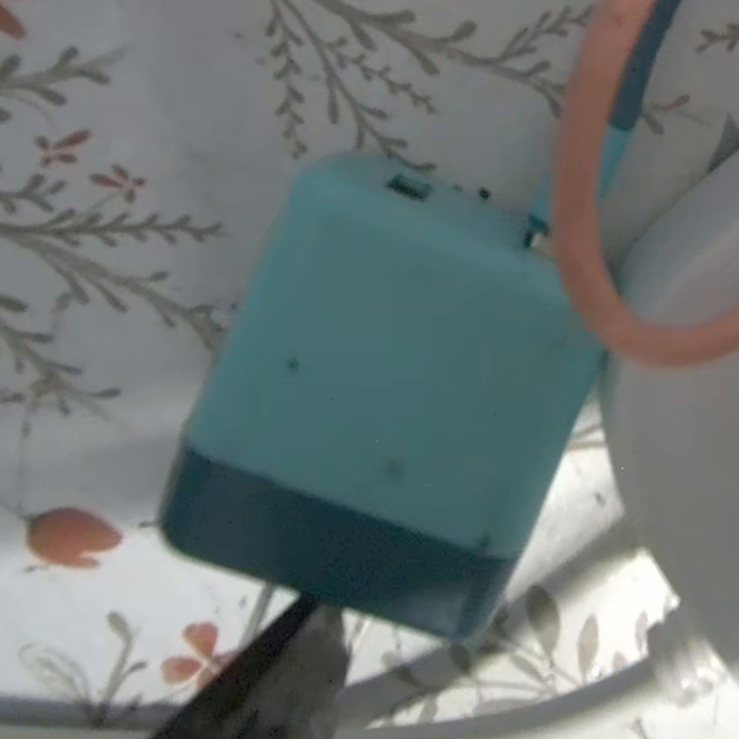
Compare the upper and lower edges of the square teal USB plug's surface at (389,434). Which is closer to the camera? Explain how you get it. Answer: Normal (right, down, forward): [-0.20, 0.34, -0.92]
Result: Upper.
